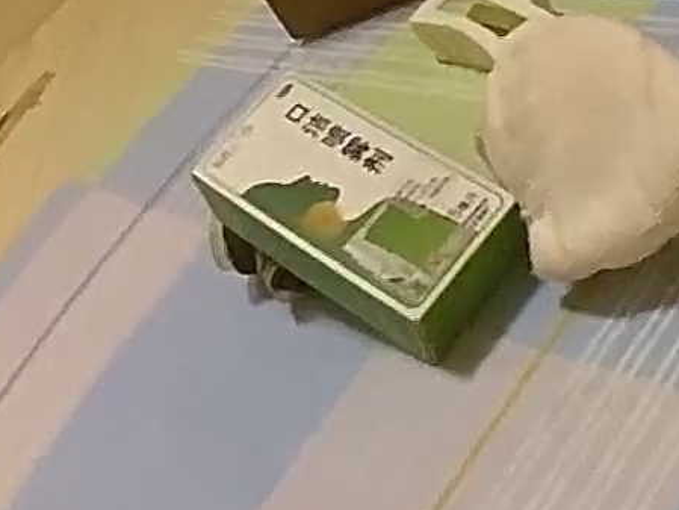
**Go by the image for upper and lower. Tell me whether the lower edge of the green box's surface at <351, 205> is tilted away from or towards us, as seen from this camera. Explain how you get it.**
Normal (right, down, forward): [-0.40, -0.47, -0.78]
Result: Towards

